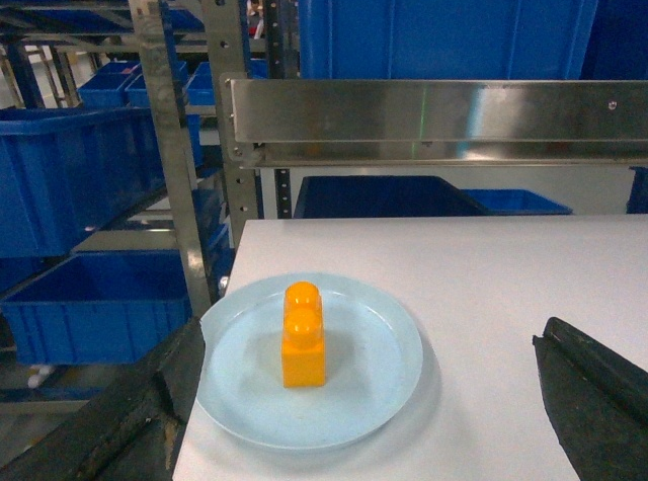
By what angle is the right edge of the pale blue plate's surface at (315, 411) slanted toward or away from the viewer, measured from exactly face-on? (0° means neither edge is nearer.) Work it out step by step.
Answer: Normal (right, down, forward): (0.02, -0.85, -0.52)
Result: 0°
